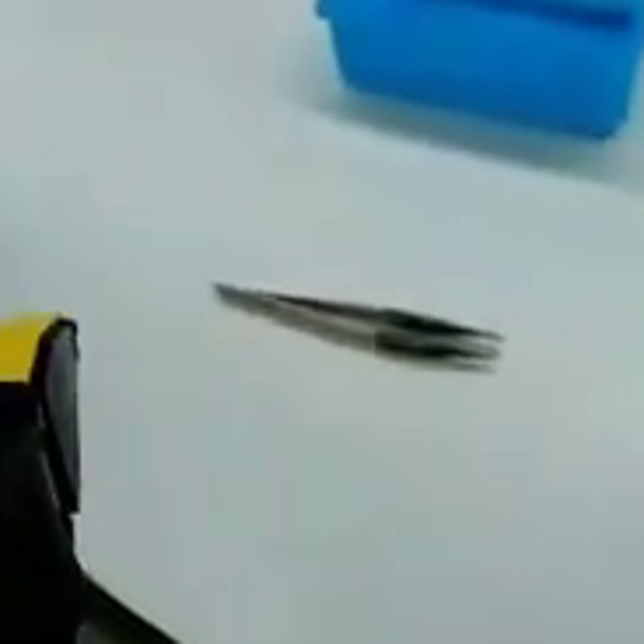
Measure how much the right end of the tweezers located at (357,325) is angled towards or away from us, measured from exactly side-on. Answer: towards us by 18°
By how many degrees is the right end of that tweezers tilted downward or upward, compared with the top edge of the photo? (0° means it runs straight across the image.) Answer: downward by 12°
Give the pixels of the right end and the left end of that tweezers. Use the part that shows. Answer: (499,352) and (217,290)
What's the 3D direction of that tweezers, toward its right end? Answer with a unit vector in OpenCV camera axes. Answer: x=0.92, y=0.21, z=-0.35
